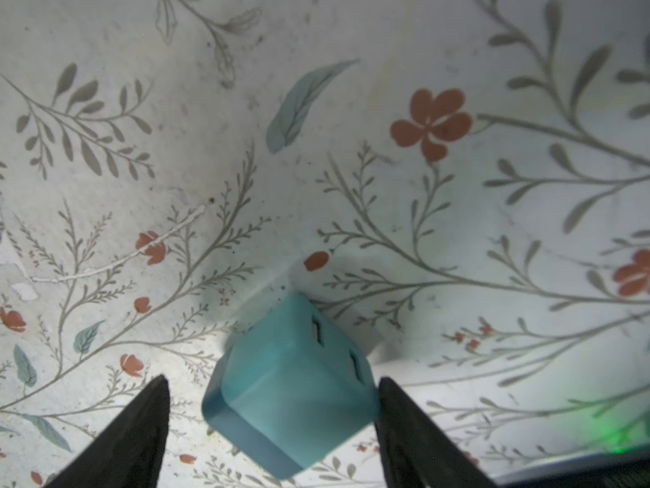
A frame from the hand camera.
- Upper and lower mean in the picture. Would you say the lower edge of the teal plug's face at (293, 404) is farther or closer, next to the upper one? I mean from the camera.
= farther
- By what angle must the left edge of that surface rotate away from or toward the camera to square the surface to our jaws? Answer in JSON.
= {"turn": "toward", "degrees": 5}
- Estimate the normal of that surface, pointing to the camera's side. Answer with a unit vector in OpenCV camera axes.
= x=0.09, y=0.34, z=-0.94
